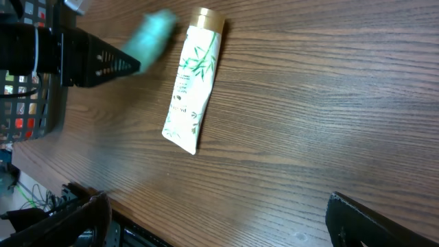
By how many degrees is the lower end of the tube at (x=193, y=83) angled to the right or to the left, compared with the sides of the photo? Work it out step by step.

Ends: lower (x=176, y=150); upper (x=212, y=10)
Result: 14° left

